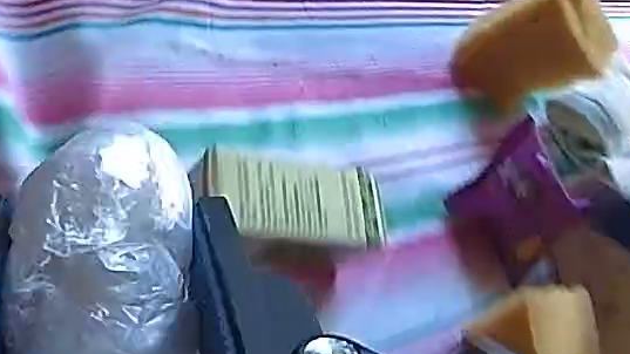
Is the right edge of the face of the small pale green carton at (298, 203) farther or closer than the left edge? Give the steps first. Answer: Normal (right, down, forward): (0.53, -0.34, -0.78)
Result: farther
